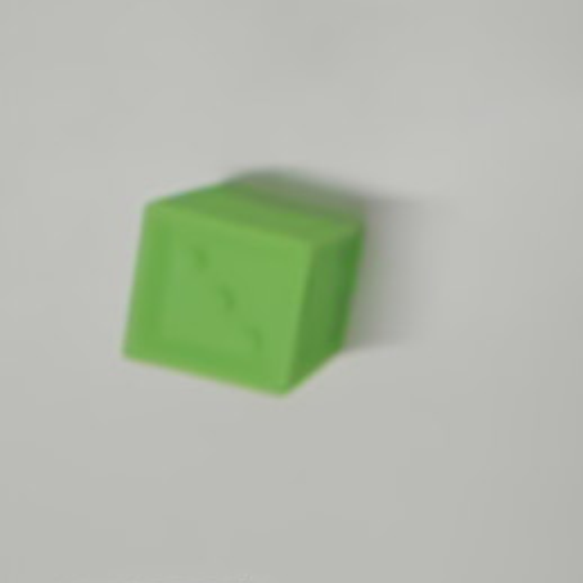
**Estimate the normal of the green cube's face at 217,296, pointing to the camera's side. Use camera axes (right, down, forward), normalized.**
(-0.35, 0.16, -0.92)

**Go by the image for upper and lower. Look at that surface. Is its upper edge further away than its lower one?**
no

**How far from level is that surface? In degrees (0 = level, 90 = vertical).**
2 degrees

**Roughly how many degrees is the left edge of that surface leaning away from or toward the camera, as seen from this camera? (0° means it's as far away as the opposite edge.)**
away by 24 degrees

